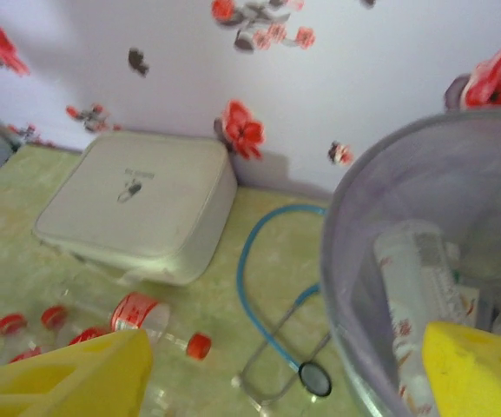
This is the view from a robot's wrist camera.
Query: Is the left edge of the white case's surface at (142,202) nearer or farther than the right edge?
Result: Farther
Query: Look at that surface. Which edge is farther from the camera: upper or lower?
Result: The upper edge
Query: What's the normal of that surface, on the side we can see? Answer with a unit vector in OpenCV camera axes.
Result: [-0.19, -0.57, -0.80]
